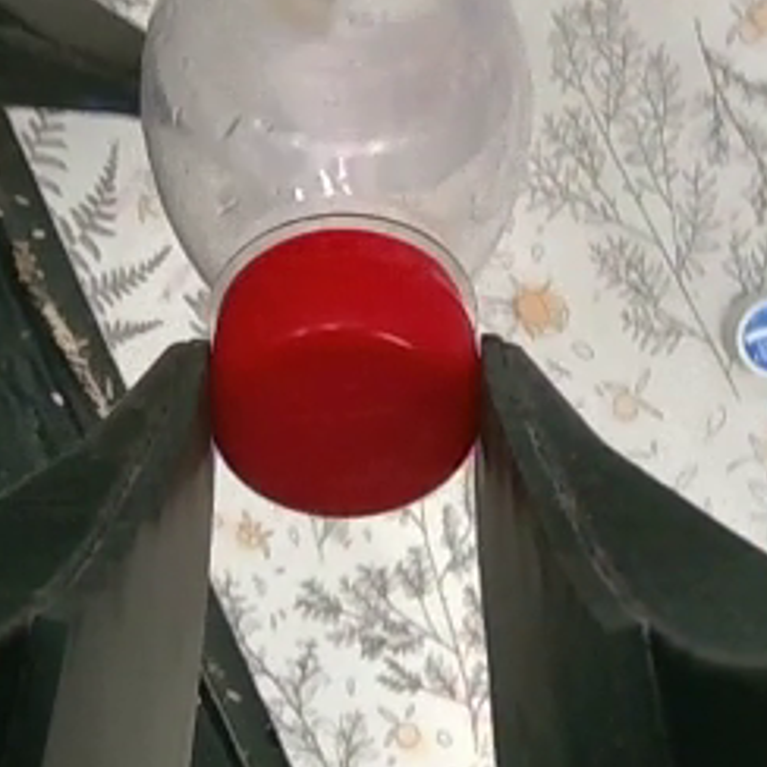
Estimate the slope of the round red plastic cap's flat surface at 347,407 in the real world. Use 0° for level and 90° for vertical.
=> 28°
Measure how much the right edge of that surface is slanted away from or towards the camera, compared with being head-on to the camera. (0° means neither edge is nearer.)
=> 5° away
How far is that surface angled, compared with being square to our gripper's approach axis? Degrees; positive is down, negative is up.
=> -20
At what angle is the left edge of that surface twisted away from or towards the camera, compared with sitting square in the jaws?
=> 5° towards
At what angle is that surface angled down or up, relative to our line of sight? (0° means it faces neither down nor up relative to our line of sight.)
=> 39° down
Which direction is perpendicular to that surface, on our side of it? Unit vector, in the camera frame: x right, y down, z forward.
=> x=0.10, y=0.61, z=-0.79
